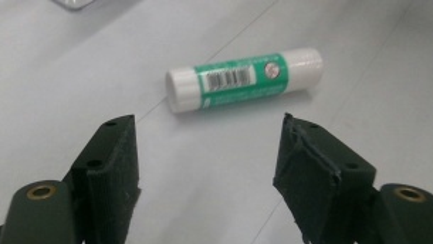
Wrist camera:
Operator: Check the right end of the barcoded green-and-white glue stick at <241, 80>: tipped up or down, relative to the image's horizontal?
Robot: up
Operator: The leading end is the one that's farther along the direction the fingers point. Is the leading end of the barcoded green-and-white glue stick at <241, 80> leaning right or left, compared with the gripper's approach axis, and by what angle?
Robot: right by 74 degrees
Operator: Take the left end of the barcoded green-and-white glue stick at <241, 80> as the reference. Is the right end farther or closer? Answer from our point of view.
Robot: farther
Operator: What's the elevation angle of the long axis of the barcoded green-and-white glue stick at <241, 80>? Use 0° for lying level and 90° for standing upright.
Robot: 1 degree
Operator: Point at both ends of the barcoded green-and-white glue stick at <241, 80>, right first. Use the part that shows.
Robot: <323, 66> and <167, 94>
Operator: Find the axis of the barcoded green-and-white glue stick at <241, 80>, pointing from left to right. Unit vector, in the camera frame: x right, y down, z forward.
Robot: x=0.92, y=-0.19, z=0.33
